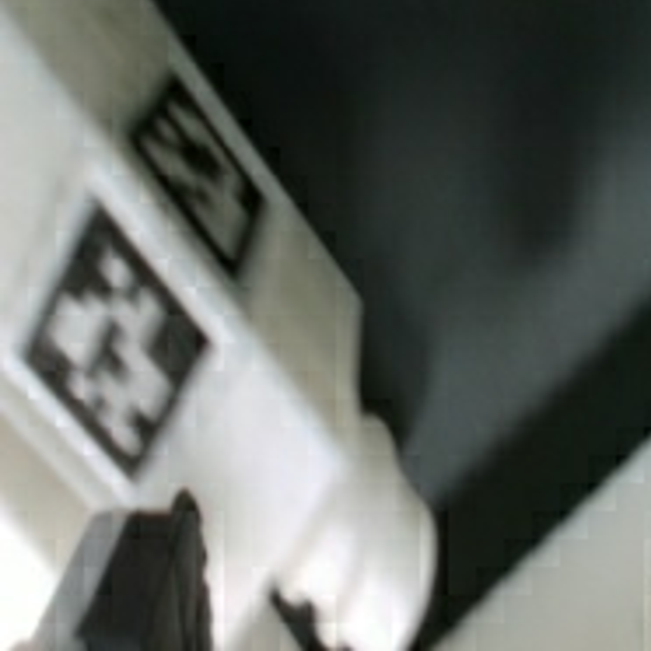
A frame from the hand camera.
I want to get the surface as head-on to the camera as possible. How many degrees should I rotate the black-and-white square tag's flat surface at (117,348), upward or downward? turn it upward by 33 degrees
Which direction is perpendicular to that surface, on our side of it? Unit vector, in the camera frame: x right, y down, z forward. [-0.09, 0.49, -0.87]
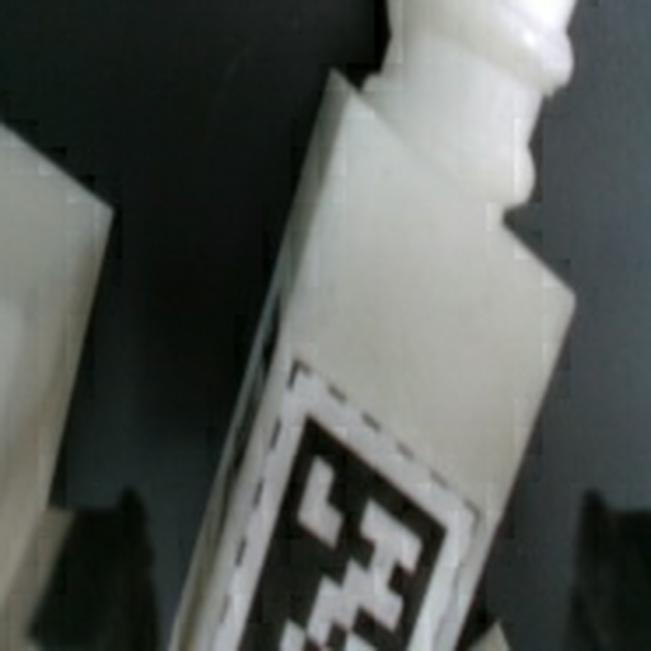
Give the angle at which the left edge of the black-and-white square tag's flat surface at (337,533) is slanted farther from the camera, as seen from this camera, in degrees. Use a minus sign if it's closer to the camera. -6
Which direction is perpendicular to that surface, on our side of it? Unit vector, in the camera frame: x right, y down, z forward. [0.07, 0.29, -0.95]
